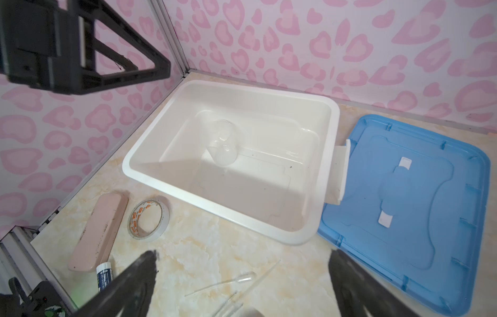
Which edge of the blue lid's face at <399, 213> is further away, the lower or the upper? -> the upper edge
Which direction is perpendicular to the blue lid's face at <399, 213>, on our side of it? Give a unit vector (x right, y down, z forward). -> (-0.15, -0.54, -0.83)
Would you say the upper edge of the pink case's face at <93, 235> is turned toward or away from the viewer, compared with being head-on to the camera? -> away from the viewer
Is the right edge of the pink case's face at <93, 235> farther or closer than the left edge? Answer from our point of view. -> closer
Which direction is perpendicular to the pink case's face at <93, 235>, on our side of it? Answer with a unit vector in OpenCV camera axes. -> (-0.09, -0.54, -0.84)
